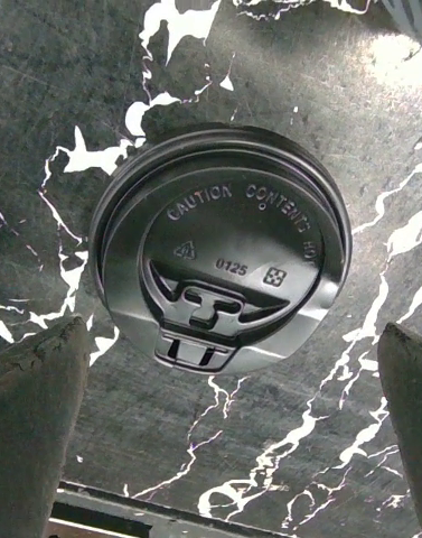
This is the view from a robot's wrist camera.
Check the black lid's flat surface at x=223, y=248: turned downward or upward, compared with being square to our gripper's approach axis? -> Upward.
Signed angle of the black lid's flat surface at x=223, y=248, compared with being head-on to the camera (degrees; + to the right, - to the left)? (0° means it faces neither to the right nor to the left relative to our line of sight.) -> 7
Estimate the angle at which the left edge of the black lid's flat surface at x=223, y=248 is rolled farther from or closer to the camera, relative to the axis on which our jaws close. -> Closer to the camera by 8°.
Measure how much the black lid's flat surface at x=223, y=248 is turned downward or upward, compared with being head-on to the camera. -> Downward by 28°.
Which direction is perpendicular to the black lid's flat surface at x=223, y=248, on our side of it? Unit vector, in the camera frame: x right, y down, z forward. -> x=0.09, y=0.51, z=-0.86
